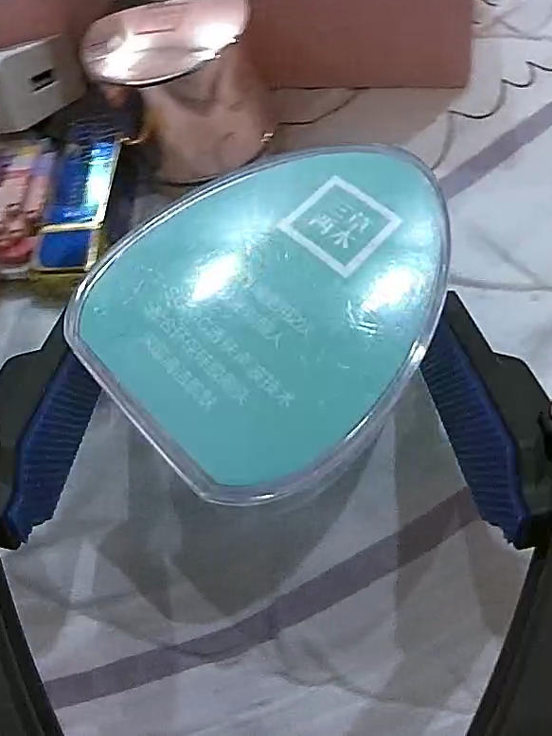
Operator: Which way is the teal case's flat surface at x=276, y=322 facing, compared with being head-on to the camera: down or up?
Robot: up
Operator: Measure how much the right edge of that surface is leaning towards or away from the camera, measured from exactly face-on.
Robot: 2° towards the camera
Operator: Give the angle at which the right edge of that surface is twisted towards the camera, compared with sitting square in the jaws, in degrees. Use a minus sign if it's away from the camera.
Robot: 3
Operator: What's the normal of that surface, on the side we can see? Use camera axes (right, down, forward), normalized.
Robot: [-0.03, -0.38, -0.93]
